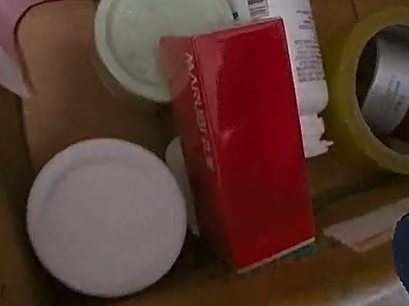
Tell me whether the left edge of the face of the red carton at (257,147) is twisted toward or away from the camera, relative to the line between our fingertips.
toward
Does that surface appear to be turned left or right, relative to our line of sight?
right
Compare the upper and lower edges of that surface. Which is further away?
lower
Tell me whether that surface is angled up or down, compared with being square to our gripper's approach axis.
up
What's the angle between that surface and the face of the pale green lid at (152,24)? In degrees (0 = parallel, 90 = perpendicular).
14°
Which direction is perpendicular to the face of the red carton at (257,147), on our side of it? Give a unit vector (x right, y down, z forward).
(0.32, 0.21, -0.92)
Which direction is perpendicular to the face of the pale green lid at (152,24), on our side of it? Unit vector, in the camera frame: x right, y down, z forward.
(0.20, -0.01, -0.98)
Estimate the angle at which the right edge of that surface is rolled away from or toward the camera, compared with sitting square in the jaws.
away by 10°
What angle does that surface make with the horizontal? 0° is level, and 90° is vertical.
2°
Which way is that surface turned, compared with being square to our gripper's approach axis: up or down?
up
